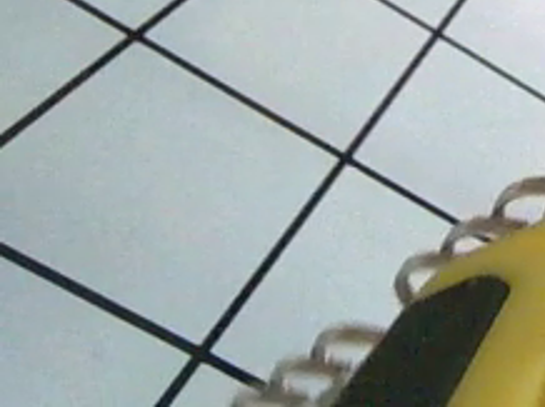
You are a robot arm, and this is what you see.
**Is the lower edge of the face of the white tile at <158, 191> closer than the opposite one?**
Yes.

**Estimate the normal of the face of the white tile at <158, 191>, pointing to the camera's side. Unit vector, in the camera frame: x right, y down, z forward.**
(0.32, -0.57, -0.76)

